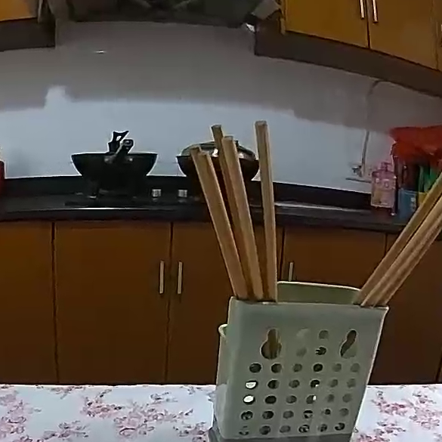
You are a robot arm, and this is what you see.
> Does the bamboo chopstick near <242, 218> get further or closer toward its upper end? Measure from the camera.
closer
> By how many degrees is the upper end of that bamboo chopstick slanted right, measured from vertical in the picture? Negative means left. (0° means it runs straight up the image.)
-12
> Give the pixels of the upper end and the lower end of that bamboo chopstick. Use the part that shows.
<223, 137> and <257, 300>
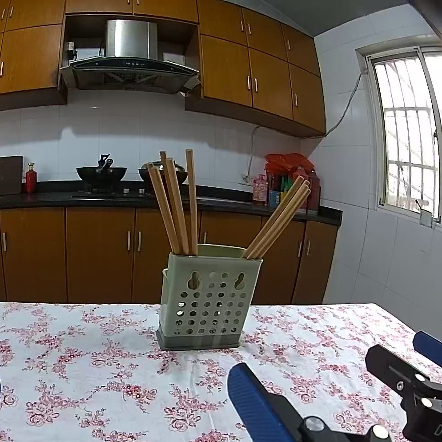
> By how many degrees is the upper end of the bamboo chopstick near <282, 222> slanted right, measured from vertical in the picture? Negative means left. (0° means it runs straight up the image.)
36
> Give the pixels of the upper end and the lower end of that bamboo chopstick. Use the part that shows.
<308, 183> and <253, 260>
